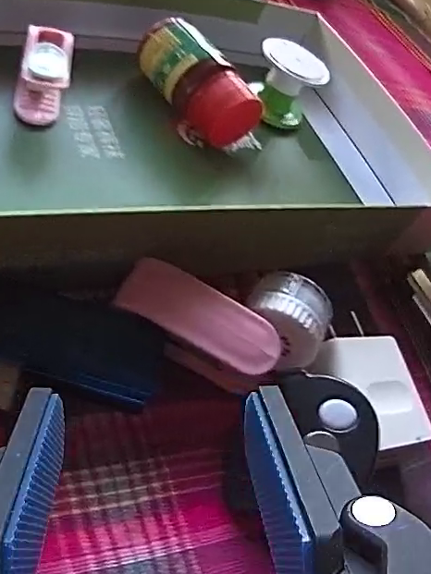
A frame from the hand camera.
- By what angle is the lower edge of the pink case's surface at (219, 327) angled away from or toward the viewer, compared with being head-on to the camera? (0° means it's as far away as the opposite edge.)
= 19° toward the viewer
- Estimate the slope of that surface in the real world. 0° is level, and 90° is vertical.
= 15°
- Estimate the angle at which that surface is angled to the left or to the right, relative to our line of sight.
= 18° to the right
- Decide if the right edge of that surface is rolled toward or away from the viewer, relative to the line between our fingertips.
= Away from the viewer
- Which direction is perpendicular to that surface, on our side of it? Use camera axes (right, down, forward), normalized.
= [0.29, -0.38, -0.88]
